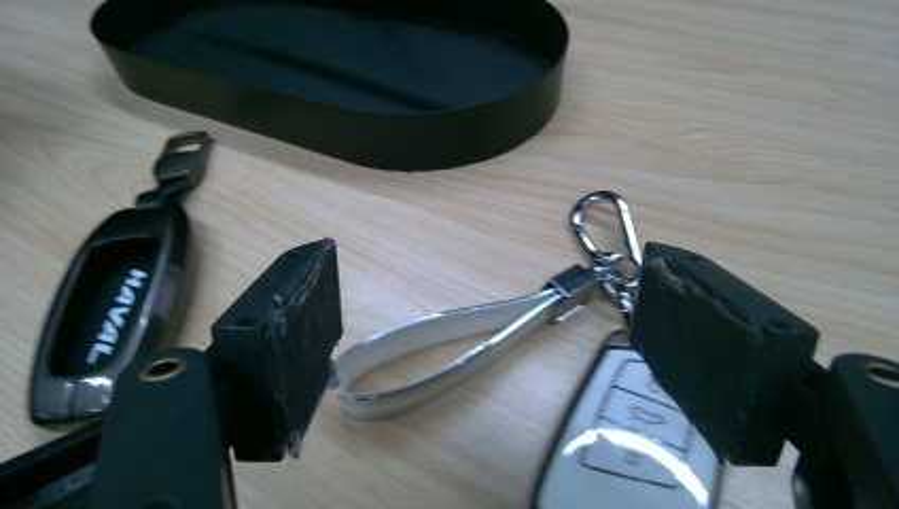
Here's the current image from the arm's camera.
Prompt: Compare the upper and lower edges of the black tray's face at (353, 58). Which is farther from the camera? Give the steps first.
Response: Normal (right, down, forward): [-0.04, -0.64, -0.76]
Result: The upper edge

